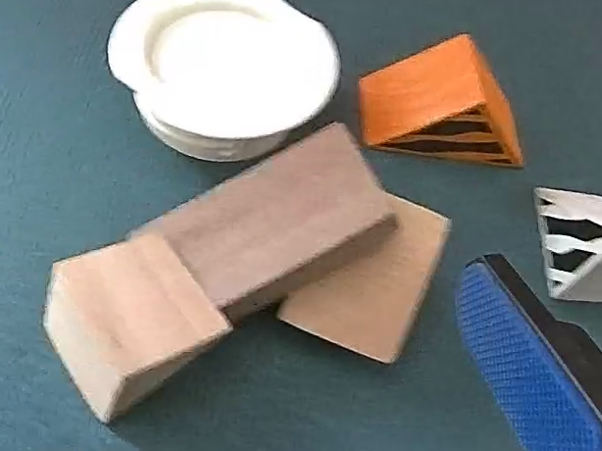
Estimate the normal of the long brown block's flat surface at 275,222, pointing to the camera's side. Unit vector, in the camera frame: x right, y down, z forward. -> (-0.22, -0.31, -0.93)
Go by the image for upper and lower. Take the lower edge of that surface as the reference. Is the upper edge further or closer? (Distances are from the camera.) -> further
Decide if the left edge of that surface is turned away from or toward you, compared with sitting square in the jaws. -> away from me
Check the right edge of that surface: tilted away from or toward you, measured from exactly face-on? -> toward me
